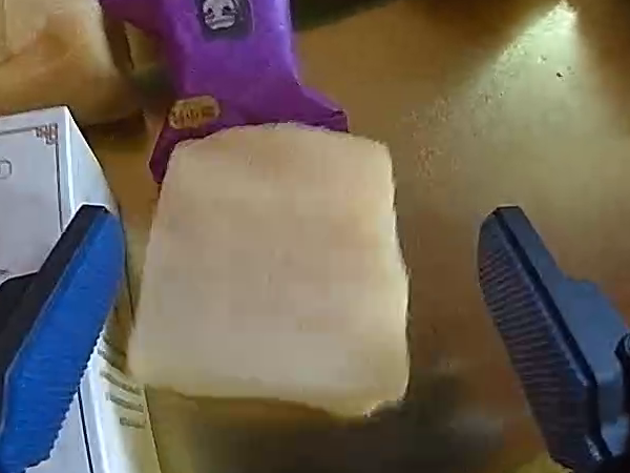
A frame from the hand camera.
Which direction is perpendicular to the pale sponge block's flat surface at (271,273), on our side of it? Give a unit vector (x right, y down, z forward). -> (-0.01, -0.30, -0.95)
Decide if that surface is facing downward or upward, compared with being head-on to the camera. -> Up.
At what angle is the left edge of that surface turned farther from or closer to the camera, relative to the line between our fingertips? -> 3° farther.
